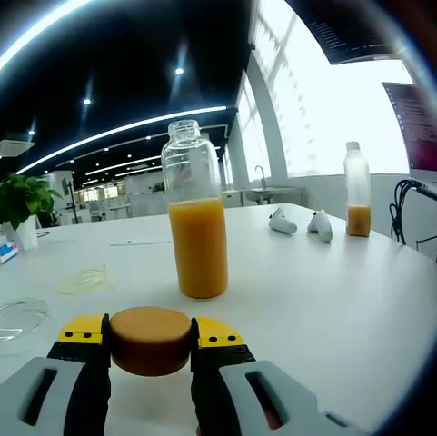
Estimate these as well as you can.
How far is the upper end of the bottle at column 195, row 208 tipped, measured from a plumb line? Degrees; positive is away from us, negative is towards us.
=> 2
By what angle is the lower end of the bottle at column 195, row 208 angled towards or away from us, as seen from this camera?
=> Away from us by 5 degrees.
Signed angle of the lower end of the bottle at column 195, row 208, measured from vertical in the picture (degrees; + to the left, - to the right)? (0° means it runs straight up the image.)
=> -6
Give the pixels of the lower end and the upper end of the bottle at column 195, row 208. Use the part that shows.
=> column 201, row 298 and column 183, row 120
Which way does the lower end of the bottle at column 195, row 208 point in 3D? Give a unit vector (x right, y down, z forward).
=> (0.08, 0.99, 0.12)
